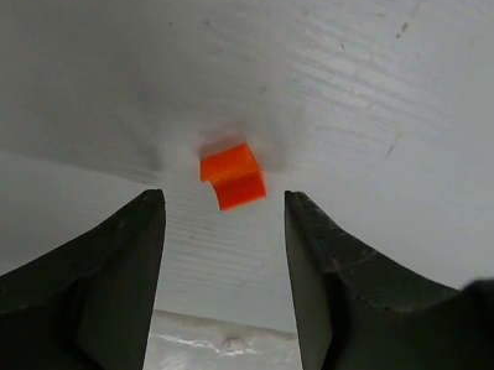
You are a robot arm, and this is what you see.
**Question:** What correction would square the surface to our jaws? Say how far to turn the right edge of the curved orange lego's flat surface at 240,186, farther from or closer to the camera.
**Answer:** Turn it farther from the camera by 2 degrees

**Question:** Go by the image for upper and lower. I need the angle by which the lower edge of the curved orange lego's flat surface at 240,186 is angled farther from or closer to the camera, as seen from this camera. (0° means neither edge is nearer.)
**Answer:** Farther by 20 degrees

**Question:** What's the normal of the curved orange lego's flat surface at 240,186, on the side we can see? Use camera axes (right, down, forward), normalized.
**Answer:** [-0.03, 0.34, -0.94]

